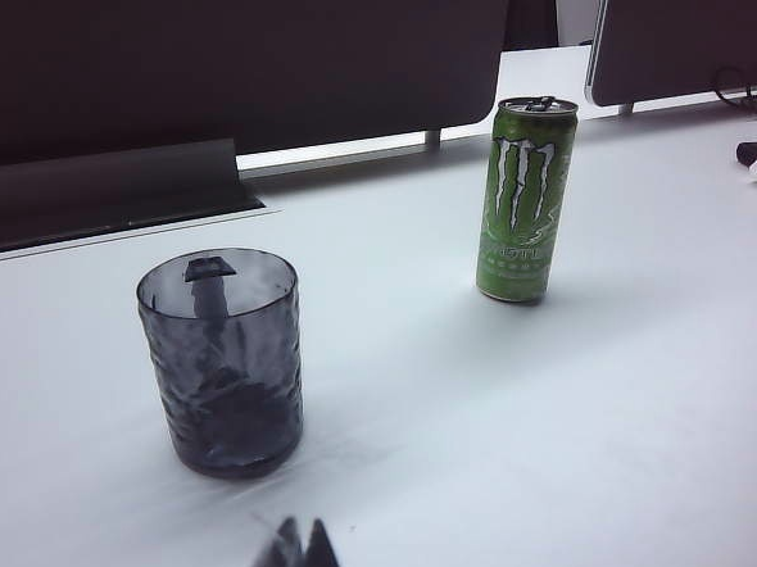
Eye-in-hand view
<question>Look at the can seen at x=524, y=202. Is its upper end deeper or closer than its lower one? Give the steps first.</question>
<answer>Ends: upper x=544, y=96; lower x=506, y=300
Axis, lower to upper (right, down, forward): (0.04, -0.87, -0.48)
Result: closer</answer>
